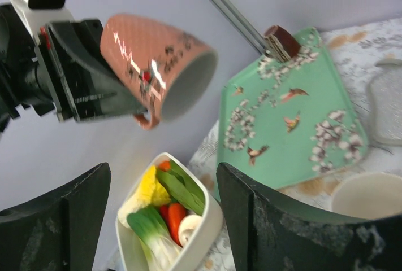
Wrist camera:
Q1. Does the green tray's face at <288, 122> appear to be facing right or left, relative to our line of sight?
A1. Left.

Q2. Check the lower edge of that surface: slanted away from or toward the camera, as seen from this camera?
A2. Toward.

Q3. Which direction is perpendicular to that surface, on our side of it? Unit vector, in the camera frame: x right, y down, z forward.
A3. x=-0.69, y=-0.53, z=-0.50

